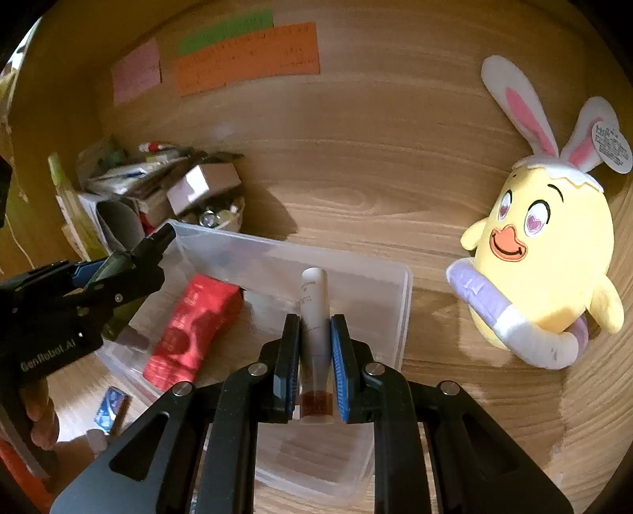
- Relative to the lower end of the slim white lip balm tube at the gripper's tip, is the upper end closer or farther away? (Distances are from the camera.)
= Farther away.
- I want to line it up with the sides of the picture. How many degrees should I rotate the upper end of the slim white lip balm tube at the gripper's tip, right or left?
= 0 degrees.
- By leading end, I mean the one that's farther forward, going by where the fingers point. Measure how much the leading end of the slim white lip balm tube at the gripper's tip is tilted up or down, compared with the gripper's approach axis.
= Up by 41 degrees.
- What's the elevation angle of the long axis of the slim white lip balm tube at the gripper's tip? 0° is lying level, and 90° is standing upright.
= 14 degrees.
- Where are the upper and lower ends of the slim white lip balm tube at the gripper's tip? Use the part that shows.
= (315, 267) and (315, 423)
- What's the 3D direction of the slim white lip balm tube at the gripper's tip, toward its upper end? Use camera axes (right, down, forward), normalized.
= (0.00, -0.81, 0.58)
